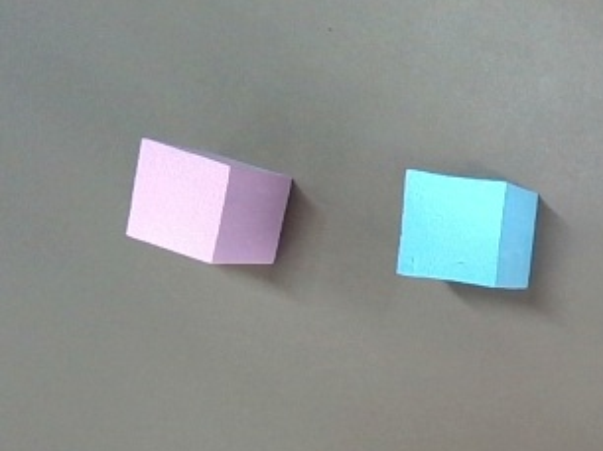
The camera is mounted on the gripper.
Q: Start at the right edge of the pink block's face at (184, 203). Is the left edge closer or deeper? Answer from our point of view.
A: deeper
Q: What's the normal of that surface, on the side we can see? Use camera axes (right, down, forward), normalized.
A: [-0.53, -0.04, -0.85]
